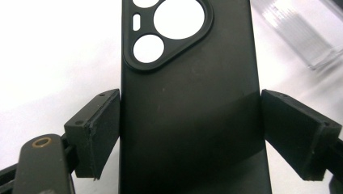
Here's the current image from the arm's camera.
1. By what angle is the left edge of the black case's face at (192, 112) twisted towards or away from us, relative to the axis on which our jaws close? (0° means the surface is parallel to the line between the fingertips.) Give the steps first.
Normal (right, down, forward): (-0.06, -0.15, -0.99)
Line between the fingertips: (1.00, 0.00, 0.00)
Result: 3° away from us
